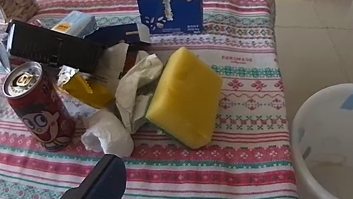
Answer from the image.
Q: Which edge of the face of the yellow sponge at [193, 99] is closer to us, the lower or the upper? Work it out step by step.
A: Normal (right, down, forward): [0.58, -0.41, -0.71]
Result: The lower edge.
